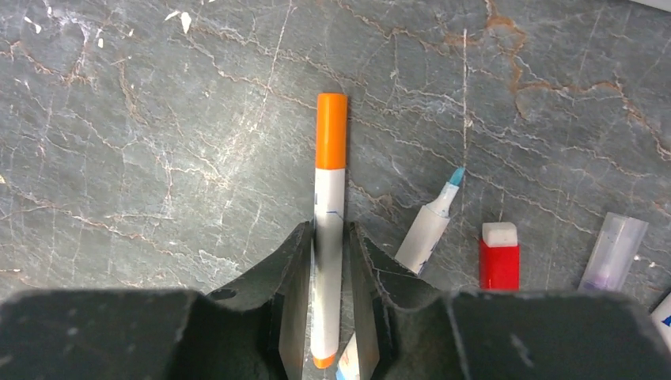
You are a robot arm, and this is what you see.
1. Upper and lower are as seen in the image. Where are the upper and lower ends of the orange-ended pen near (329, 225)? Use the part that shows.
(333, 93) and (324, 368)
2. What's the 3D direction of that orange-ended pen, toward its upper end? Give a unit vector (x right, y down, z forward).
(0.04, -0.98, -0.18)
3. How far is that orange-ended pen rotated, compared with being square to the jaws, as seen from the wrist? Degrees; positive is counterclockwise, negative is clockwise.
-3
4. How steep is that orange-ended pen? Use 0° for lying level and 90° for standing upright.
0 deg.
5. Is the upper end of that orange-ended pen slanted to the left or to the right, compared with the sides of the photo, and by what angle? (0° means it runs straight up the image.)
2 deg right.
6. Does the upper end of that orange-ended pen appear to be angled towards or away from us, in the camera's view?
Towards.
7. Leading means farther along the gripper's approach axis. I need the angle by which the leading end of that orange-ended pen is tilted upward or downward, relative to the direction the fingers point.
50 deg up.
